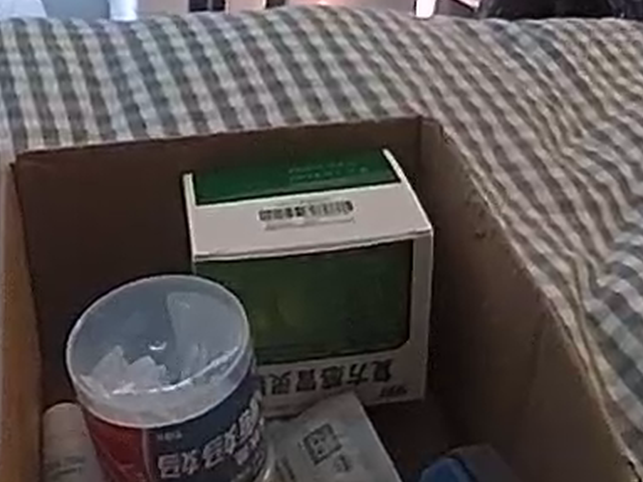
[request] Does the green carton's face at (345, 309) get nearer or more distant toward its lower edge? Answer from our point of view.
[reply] More distant.
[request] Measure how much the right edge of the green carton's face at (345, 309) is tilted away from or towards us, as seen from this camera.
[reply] Away from us by 13 degrees.
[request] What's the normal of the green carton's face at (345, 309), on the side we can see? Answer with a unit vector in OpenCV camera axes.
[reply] [0.18, 0.47, -0.87]
